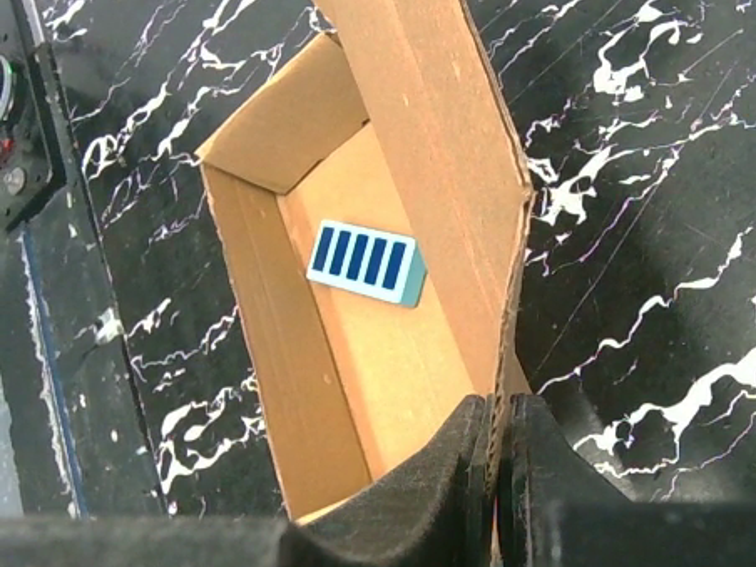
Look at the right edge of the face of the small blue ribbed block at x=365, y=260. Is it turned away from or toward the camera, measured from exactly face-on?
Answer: toward
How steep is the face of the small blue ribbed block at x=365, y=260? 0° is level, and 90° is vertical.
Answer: 3°
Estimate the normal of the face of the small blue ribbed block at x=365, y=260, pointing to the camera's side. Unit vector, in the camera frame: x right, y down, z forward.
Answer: (-0.63, -0.14, -0.77)
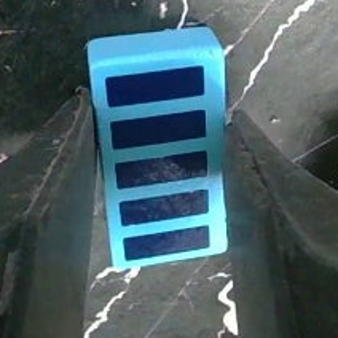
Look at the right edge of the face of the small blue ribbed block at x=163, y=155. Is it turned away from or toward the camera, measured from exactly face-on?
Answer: away
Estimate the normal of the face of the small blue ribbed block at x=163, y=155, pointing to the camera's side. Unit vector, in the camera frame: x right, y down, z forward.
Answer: (0.17, 0.50, -0.85)
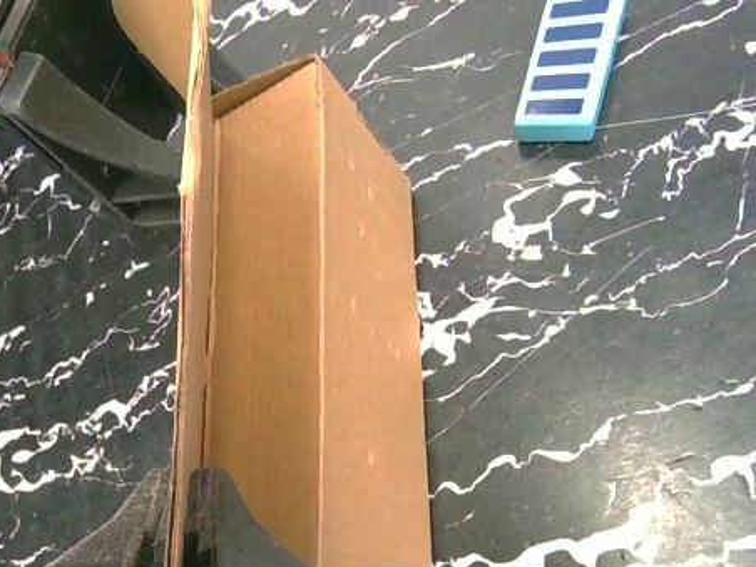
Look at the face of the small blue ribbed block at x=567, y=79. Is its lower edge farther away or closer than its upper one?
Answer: closer
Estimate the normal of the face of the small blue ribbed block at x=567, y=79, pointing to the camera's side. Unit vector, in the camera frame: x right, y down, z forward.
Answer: (-0.29, -0.37, -0.88)
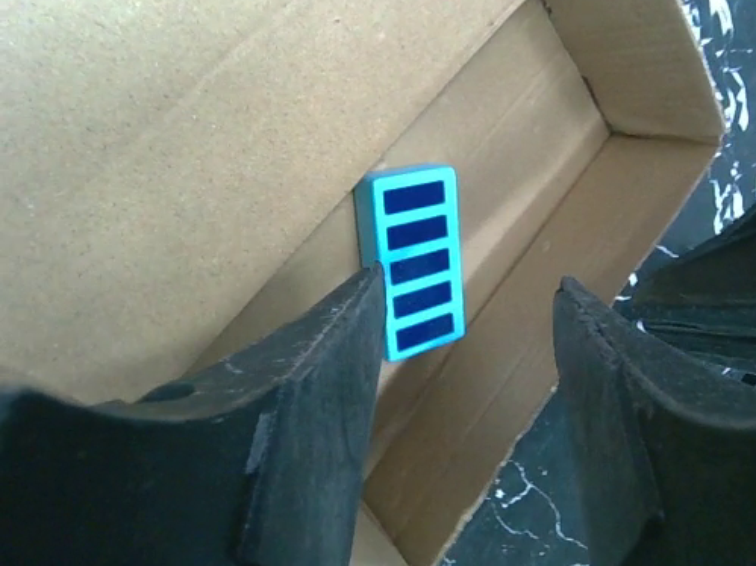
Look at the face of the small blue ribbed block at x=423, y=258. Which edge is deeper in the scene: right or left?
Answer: right
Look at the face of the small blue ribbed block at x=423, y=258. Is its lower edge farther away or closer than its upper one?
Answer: farther away
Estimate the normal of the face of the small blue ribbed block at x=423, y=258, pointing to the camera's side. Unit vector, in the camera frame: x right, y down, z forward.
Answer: (0.46, 0.25, -0.85)
